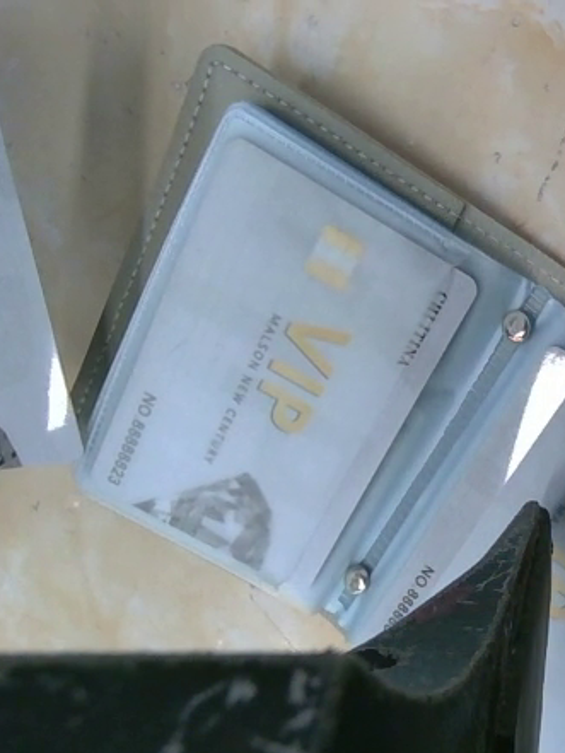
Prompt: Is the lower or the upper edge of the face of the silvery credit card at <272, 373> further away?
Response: the lower edge

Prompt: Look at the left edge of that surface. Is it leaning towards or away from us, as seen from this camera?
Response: away from us

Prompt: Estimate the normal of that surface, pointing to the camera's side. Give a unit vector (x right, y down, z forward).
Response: (-0.40, 0.28, -0.87)

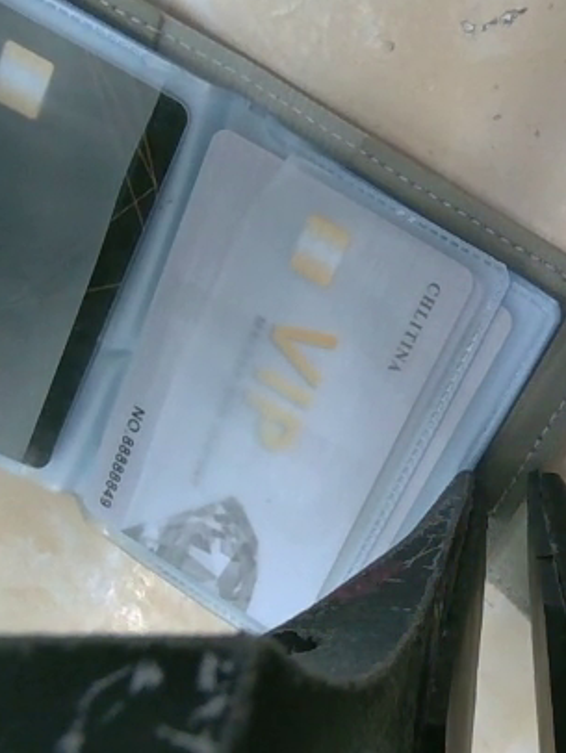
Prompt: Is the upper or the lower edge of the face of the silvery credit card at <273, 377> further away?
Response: the lower edge

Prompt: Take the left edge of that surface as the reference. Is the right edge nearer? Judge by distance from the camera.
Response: yep

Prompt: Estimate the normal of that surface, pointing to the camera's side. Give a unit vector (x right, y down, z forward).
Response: (-0.52, 0.22, -0.83)

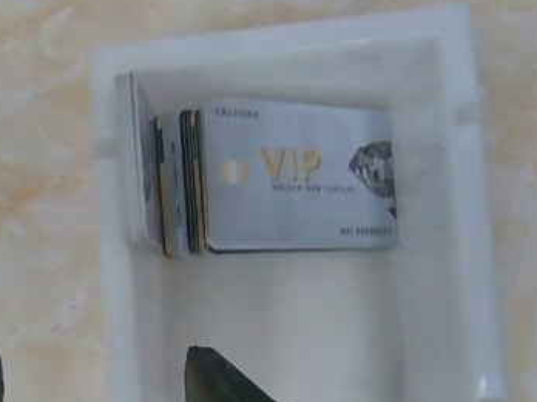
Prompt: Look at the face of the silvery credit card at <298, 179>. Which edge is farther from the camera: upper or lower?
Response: the upper edge

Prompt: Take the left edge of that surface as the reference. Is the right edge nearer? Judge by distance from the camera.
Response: nope

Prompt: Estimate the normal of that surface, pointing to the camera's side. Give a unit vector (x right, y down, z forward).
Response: (0.55, -0.13, -0.82)

